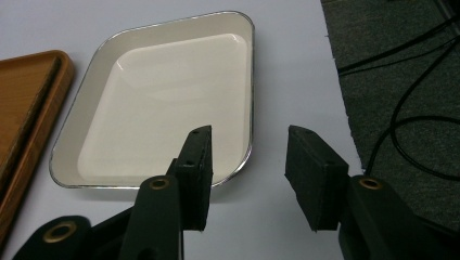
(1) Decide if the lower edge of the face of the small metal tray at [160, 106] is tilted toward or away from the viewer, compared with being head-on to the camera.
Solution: Toward.
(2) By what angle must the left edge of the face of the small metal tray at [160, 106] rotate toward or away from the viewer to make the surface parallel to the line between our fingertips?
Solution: Turn it toward the viewer by 15 degrees.
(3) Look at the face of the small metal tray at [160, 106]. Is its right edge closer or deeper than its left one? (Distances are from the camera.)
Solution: Closer.
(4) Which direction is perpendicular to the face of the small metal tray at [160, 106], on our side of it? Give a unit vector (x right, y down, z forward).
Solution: [-0.25, -0.44, -0.86]
